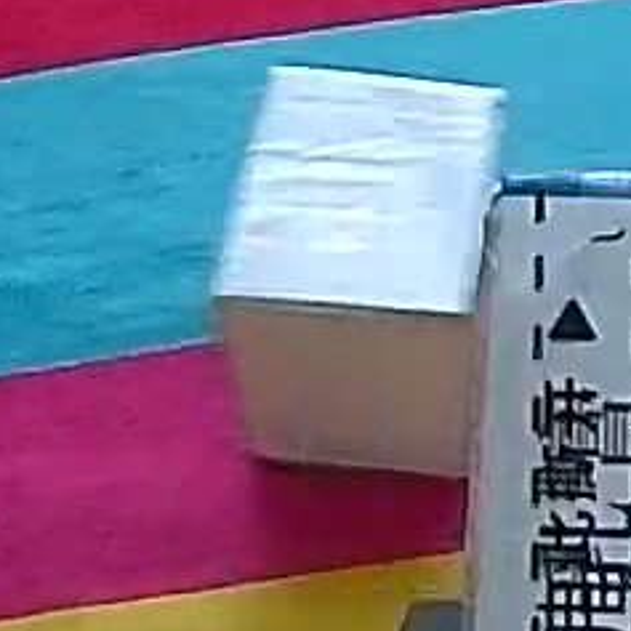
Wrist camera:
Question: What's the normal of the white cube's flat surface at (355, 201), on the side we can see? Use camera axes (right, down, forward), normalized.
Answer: x=-0.10, y=-0.51, z=-0.85

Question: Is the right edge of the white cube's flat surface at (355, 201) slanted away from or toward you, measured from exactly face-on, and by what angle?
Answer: 6 degrees toward.

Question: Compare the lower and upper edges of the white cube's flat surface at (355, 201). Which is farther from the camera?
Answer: Upper.

